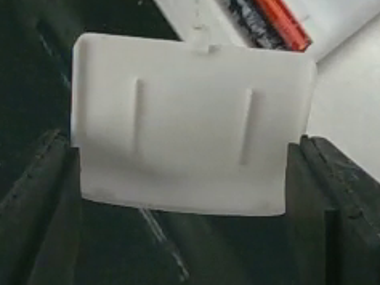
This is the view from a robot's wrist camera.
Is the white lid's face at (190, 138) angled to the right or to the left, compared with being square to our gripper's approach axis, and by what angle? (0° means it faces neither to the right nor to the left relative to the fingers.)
Right by 1°
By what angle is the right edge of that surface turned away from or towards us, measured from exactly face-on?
0°
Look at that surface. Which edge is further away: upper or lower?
Lower
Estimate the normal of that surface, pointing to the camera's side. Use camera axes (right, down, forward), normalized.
(0.00, 0.35, -0.94)
